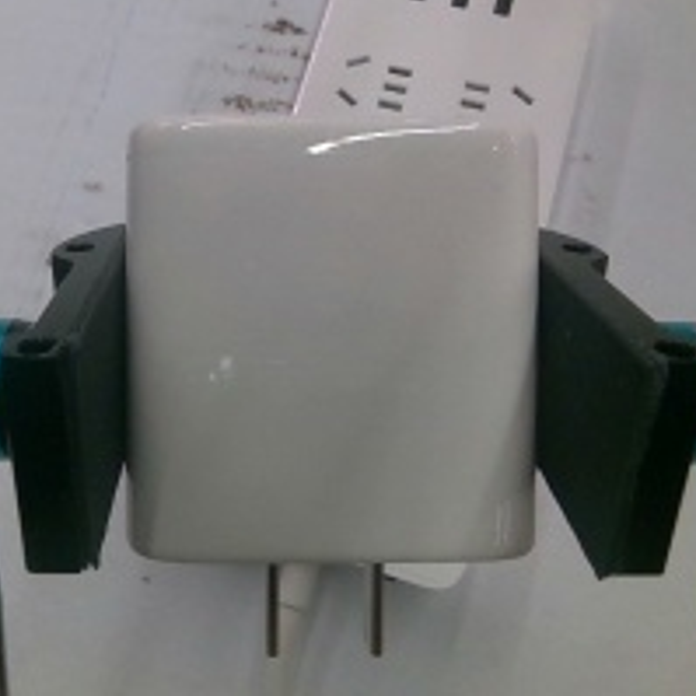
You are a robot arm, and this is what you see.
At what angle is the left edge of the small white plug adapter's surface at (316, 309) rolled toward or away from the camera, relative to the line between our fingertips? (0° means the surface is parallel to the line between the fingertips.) 3° away.
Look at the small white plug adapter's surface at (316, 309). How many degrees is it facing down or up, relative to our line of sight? 1° down.
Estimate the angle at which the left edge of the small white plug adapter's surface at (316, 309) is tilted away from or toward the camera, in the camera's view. 2° toward.
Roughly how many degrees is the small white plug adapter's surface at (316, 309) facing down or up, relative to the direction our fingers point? 19° up.
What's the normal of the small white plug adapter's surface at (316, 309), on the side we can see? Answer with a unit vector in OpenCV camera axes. x=0.07, y=0.07, z=-0.99
